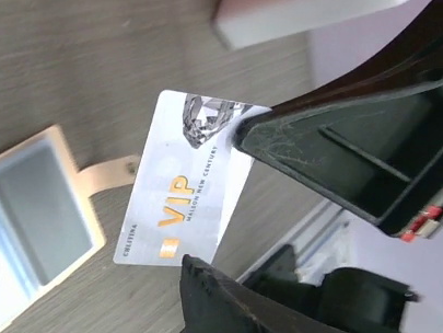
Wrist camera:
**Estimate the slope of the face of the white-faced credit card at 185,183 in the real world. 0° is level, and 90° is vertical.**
40°

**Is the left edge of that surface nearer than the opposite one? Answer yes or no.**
Yes

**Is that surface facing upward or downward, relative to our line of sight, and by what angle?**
29° downward

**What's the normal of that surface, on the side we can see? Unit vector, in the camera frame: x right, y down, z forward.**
[0.41, 0.42, -0.81]

